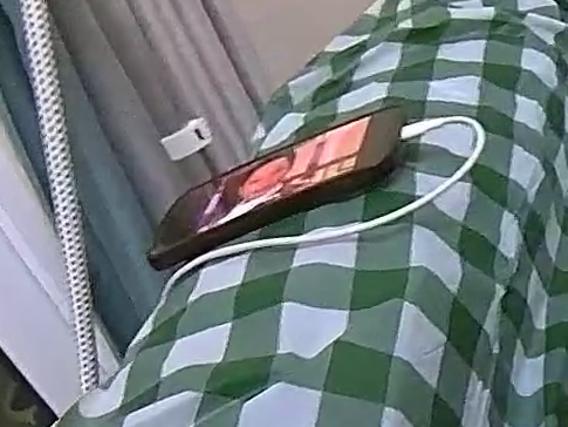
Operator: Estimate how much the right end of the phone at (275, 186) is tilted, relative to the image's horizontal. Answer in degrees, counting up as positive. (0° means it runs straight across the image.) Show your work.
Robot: Ends: right (410, 133); left (144, 247)
Result: 23
